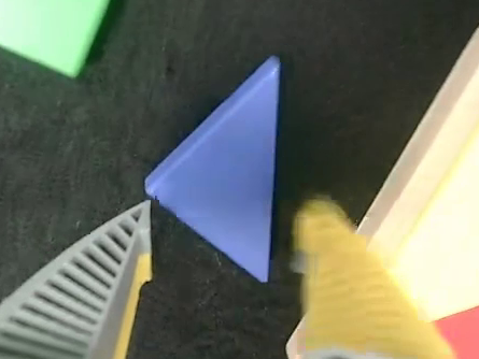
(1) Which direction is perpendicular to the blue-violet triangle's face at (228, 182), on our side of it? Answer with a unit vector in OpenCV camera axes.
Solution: x=0.15, y=0.47, z=-0.87
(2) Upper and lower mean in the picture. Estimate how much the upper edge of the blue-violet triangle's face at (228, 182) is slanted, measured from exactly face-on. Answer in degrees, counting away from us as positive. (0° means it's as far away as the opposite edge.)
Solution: -29
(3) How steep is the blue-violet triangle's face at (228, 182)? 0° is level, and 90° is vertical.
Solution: 2 deg.
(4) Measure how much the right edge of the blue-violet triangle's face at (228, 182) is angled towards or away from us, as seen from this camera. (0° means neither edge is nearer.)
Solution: Away by 9 deg.
